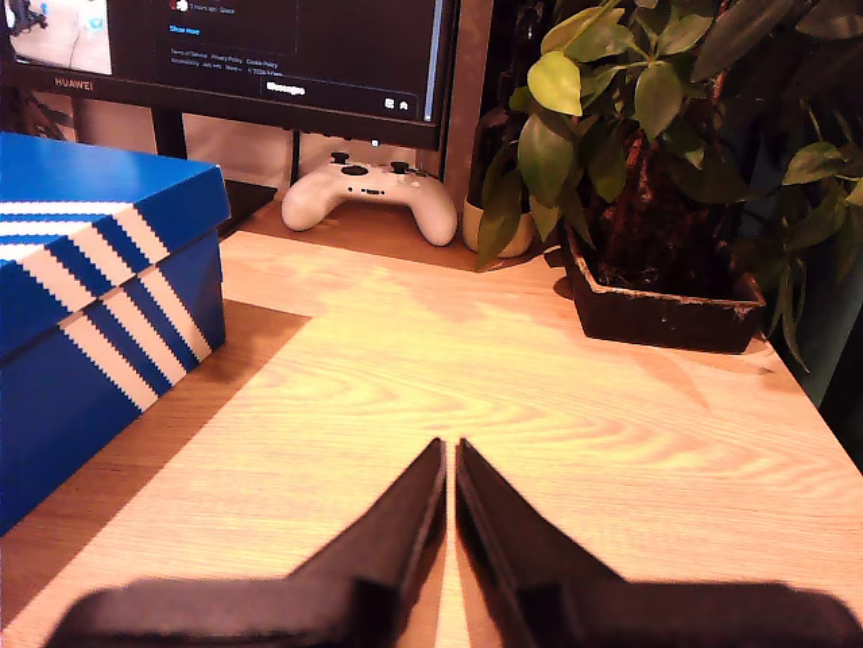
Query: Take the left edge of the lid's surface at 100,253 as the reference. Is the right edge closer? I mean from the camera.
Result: No
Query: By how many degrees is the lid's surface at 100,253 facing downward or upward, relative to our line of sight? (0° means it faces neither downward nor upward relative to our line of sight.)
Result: Downward by 10 deg
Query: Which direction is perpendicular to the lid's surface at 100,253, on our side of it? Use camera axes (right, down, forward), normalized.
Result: x=0.96, y=0.16, z=-0.22
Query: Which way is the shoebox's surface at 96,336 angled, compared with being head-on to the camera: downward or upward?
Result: Downward
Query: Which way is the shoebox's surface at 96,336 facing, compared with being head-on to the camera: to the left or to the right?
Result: To the right
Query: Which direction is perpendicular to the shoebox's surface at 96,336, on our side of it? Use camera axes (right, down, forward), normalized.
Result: x=0.95, y=0.27, z=-0.16
